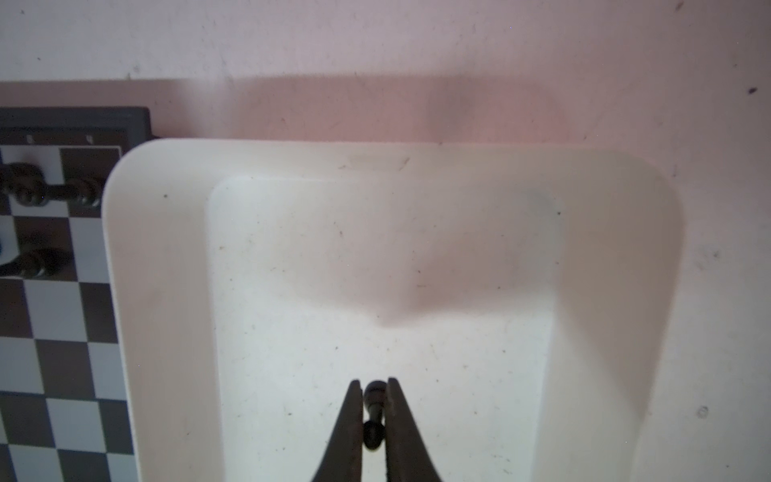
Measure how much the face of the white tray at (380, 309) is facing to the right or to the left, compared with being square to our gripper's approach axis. 5 degrees to the left
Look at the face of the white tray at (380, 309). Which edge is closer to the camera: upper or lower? The upper edge
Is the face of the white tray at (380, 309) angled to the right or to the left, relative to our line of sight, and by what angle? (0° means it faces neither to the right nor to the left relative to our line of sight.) 2 degrees to the left
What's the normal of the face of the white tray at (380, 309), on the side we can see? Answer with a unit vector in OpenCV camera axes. [-0.02, 0.17, -0.99]
